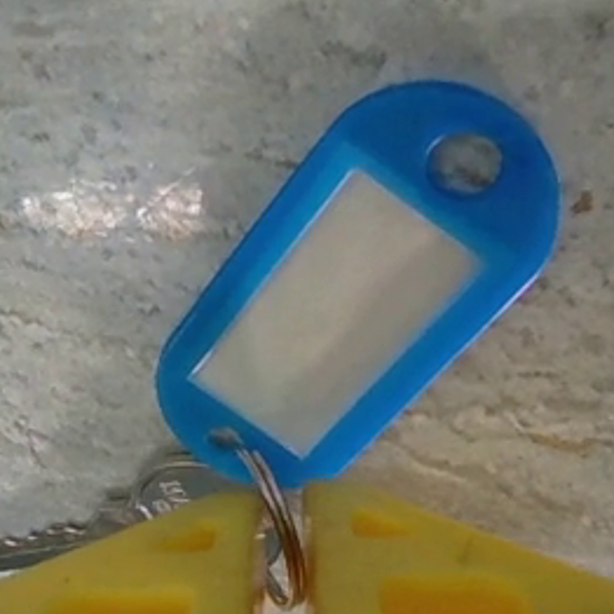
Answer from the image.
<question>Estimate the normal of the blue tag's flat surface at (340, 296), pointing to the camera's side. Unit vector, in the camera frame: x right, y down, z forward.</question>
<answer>(-0.22, 0.51, -0.84)</answer>
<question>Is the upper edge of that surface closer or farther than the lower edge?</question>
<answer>Closer.</answer>
